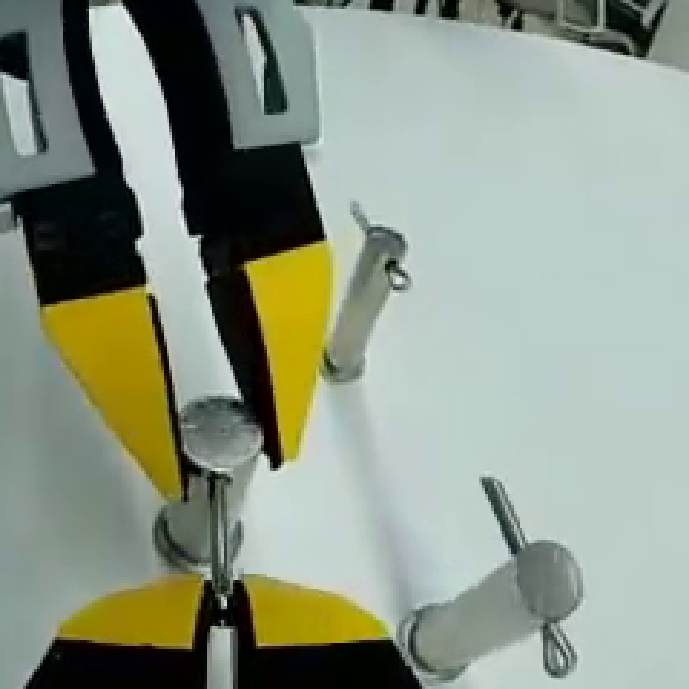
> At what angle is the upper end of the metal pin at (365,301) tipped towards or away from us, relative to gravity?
away by 1°
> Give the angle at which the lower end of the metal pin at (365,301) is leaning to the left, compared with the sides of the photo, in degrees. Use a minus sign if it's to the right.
22
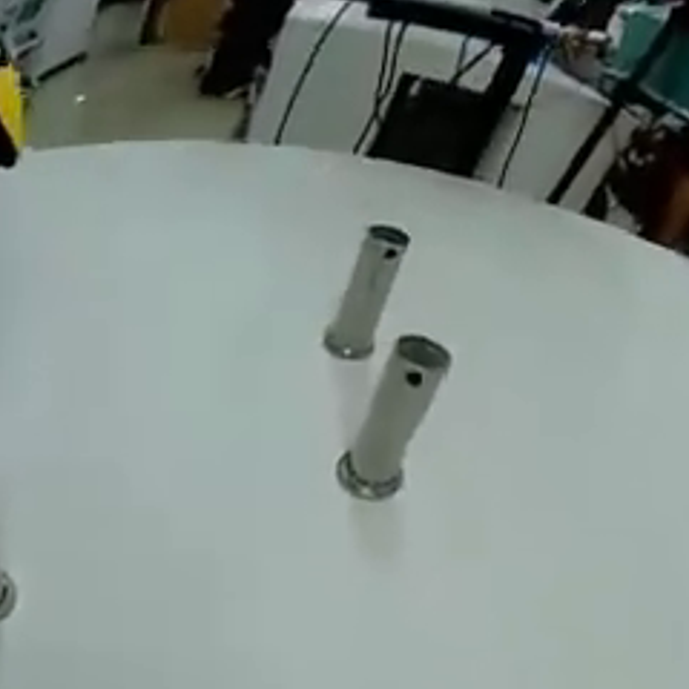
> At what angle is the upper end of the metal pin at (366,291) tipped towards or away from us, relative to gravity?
away by 1°
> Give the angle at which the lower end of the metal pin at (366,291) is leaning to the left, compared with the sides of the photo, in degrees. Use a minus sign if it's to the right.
20
